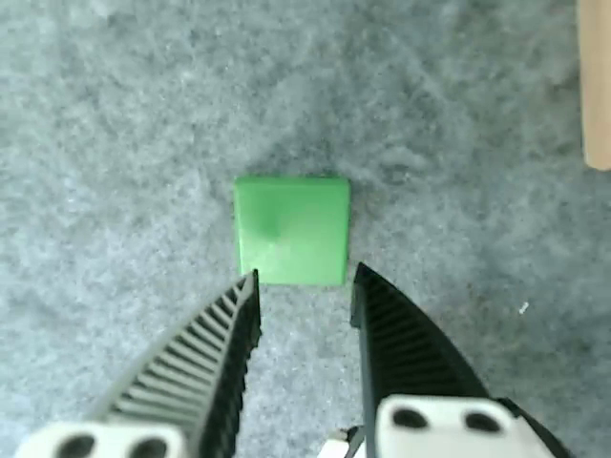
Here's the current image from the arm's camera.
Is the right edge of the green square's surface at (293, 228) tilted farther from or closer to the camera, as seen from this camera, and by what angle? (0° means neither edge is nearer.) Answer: Closer by 1 degree
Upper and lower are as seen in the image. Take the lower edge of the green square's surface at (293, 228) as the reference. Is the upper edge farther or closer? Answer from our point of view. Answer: Closer
